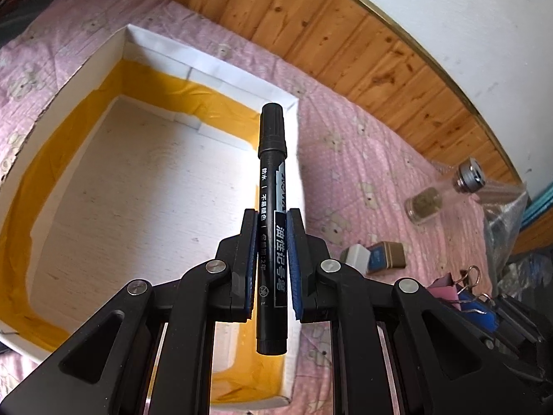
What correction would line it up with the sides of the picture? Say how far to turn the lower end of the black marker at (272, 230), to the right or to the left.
Turn it 1° left.
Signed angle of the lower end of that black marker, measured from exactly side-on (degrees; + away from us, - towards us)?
-16
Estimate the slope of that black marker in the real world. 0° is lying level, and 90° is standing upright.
6°.
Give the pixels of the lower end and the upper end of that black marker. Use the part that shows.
(273, 354) and (271, 103)
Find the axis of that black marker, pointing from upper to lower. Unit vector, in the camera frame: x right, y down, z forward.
(0.02, 0.95, -0.30)
